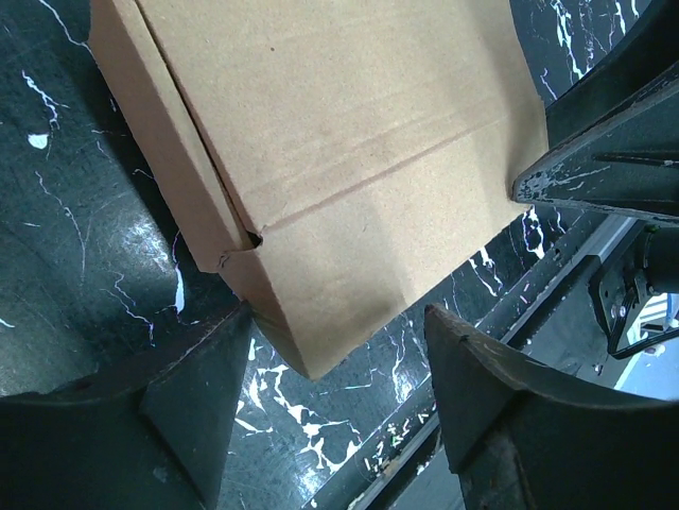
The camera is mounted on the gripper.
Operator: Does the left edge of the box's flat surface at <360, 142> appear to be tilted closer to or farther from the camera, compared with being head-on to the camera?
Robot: closer
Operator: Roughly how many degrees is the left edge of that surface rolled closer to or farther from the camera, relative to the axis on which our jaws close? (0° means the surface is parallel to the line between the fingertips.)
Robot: 34° closer
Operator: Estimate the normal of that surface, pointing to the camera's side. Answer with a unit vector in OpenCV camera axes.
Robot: [0.55, -0.06, -0.83]
